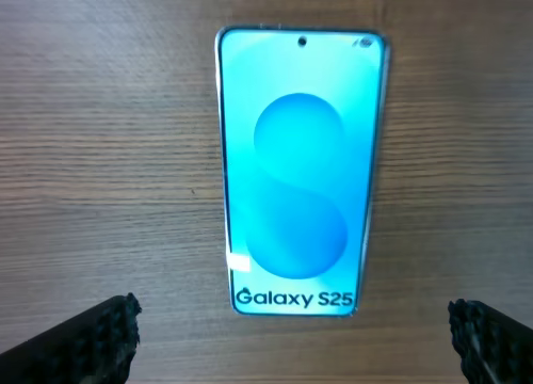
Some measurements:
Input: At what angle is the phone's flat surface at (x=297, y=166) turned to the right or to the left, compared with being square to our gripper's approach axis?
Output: To the right by 1 degree.
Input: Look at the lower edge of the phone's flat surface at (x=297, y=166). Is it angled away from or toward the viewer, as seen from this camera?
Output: Away from the viewer.
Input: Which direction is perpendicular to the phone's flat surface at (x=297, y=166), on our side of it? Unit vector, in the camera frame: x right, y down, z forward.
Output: [-0.08, 0.37, -0.92]
